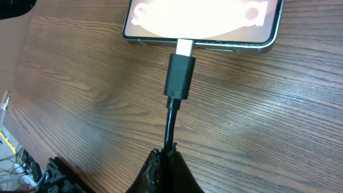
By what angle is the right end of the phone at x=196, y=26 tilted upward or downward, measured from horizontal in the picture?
3° downward
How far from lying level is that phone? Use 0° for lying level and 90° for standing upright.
7°
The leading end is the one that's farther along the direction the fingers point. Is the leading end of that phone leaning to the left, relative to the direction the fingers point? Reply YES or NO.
YES
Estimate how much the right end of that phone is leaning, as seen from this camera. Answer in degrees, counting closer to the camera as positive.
22
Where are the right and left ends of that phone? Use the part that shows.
x=277, y=31 and x=122, y=22
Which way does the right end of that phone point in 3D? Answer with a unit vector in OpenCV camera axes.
(0.90, 0.21, -0.39)
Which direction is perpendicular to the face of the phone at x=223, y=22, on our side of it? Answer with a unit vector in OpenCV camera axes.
(-0.37, -0.02, -0.93)
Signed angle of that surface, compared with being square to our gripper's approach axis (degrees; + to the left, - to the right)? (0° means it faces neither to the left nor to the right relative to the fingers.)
24
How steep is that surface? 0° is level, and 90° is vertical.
9°
